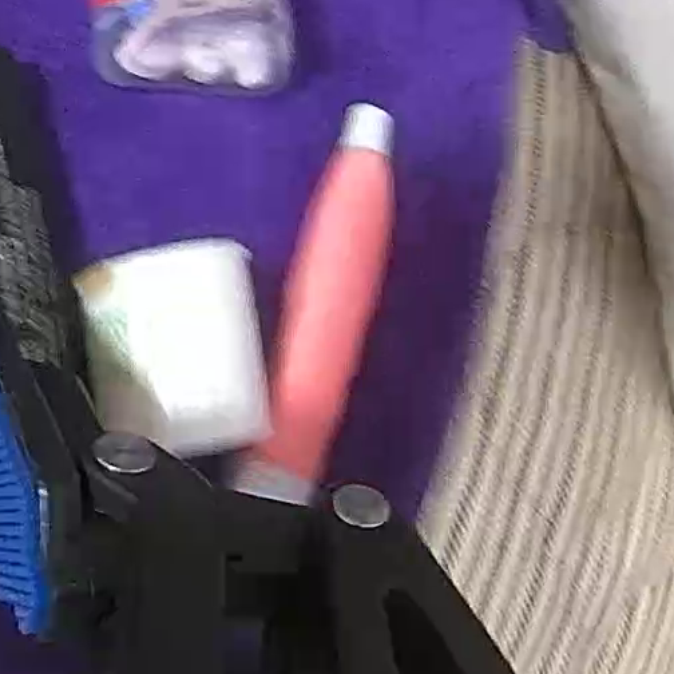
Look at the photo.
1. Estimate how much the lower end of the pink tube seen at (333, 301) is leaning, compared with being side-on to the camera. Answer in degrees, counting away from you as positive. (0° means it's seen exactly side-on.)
-24
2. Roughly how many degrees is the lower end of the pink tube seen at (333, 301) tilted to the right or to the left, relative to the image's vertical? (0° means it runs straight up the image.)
to the left by 13°
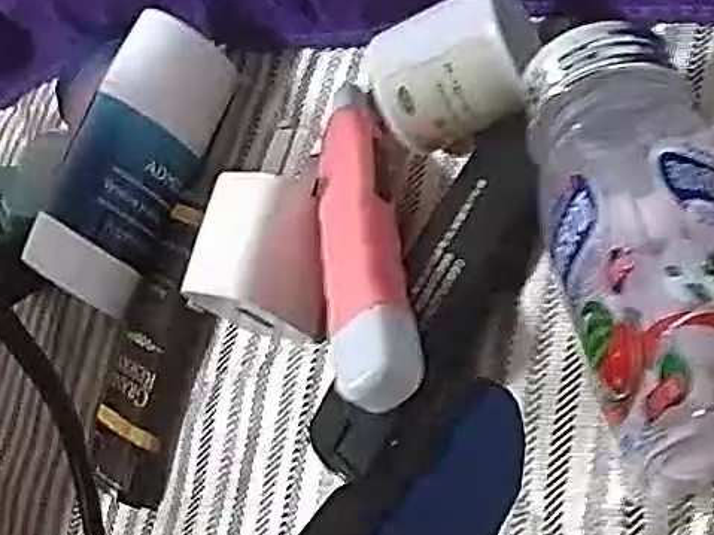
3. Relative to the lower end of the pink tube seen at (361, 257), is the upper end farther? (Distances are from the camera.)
yes
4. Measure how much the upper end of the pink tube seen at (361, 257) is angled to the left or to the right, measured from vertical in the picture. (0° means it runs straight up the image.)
to the left by 7°
